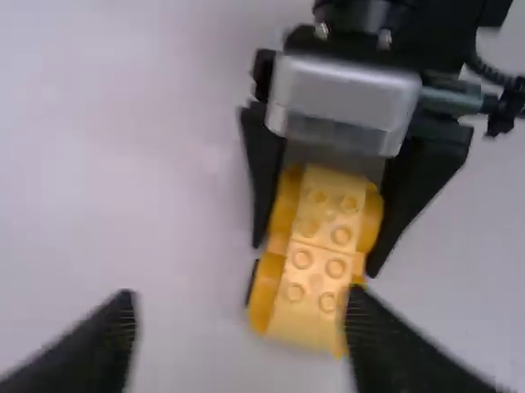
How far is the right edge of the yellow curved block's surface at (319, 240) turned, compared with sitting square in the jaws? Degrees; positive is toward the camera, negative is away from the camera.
4
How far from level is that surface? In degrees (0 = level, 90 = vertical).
2°.
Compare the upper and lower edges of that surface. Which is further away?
The upper edge.
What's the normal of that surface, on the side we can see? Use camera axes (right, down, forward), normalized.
[-0.02, -0.30, -0.95]
